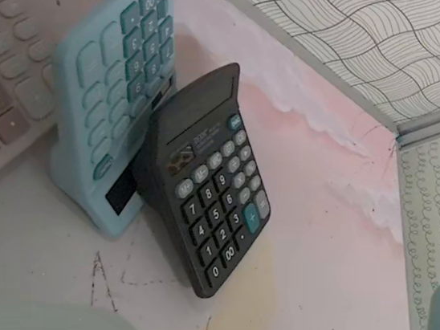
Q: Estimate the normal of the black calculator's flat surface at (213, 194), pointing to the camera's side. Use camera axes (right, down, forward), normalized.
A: (0.83, -0.11, -0.55)
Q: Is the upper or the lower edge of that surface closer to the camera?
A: lower
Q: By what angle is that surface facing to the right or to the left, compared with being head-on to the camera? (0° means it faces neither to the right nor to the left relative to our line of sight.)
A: right by 56 degrees
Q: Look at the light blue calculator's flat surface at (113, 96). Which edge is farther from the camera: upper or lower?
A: lower
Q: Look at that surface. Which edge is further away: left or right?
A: right
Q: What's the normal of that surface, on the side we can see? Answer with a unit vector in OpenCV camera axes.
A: (0.93, 0.27, -0.26)
